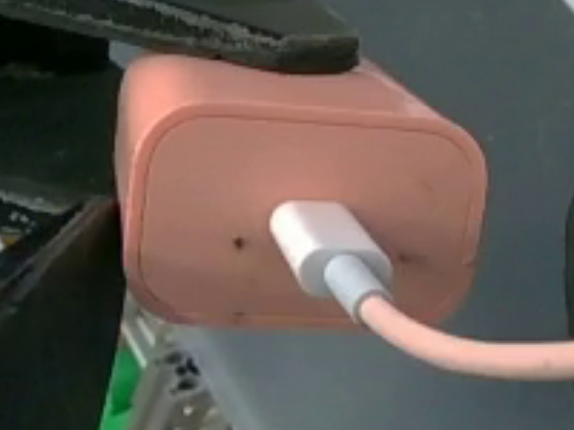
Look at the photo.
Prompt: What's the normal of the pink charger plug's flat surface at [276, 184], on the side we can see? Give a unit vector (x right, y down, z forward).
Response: x=0.13, y=0.33, z=-0.94

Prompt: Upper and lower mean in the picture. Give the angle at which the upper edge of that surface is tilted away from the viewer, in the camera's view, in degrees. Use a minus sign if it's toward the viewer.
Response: -18

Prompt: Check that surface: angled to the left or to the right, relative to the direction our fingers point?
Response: to the right

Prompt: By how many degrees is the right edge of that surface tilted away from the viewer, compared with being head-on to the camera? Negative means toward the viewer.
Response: 7

